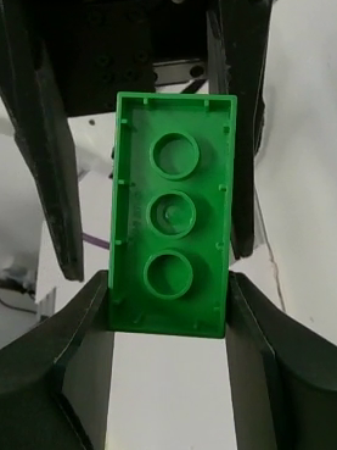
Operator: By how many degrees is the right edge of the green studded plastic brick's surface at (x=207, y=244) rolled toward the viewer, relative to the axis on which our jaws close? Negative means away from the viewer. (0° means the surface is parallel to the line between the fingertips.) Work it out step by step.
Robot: Normal (right, down, forward): x=-0.13, y=-0.08, z=-0.99
Line between the fingertips: x=1.00, y=-0.01, z=-0.01
Result: 7
